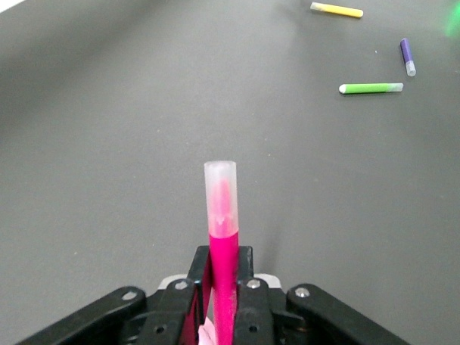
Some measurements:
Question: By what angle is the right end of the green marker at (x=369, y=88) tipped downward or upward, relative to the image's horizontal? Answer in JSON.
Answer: {"direction": "up", "degrees": 1}

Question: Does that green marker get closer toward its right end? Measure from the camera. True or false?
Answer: false

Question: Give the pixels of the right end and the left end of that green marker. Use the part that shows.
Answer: (x=402, y=87) and (x=339, y=89)

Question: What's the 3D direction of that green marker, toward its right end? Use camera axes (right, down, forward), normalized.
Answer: [0.97, -0.10, 0.21]

